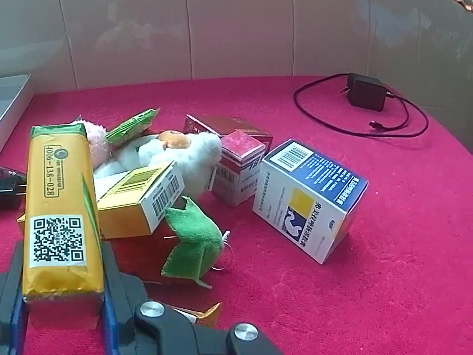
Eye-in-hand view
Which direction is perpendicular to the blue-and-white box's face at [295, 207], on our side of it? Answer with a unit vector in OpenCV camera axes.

[-0.66, 0.36, -0.65]

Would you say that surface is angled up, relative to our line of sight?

No

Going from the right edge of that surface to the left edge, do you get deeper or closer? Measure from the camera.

Deeper

